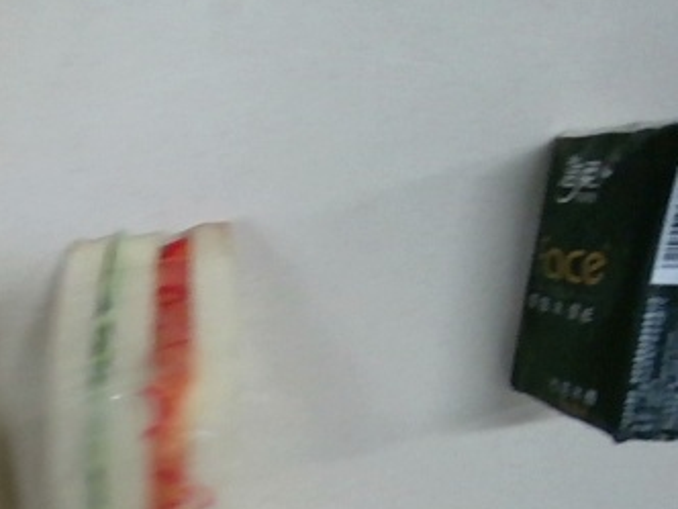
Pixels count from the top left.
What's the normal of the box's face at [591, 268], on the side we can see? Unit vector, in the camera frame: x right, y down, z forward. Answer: x=-0.94, y=-0.04, z=-0.34
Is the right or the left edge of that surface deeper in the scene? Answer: Left
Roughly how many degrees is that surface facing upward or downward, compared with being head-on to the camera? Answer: 6° up
